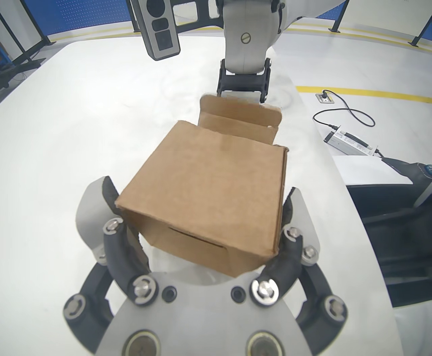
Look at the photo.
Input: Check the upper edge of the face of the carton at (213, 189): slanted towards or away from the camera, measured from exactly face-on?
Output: Away from the camera
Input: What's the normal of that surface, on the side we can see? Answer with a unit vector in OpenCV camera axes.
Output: (0.09, -0.57, -0.82)
